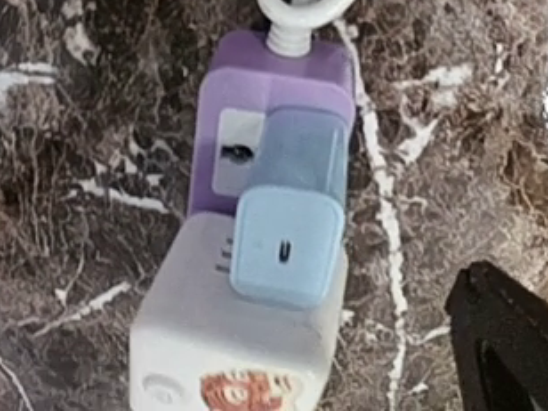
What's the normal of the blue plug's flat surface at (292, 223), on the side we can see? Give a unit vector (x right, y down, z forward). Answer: x=-0.14, y=0.62, z=-0.77
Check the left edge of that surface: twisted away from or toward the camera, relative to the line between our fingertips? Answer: Away.
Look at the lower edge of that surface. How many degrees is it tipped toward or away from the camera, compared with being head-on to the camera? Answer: 40° away.
